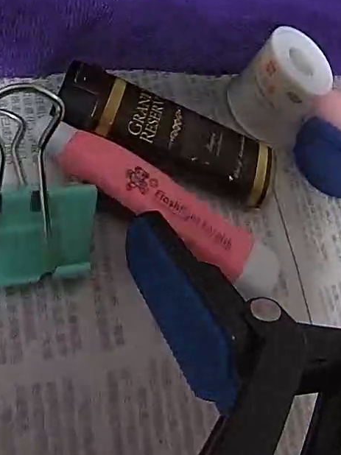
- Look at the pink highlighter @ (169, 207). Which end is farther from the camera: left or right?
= Right
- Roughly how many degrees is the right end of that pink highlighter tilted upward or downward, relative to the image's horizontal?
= 34° down
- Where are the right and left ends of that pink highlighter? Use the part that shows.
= (280, 282) and (55, 131)
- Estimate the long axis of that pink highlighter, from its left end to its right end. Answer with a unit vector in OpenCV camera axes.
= x=0.82, y=0.54, z=0.20
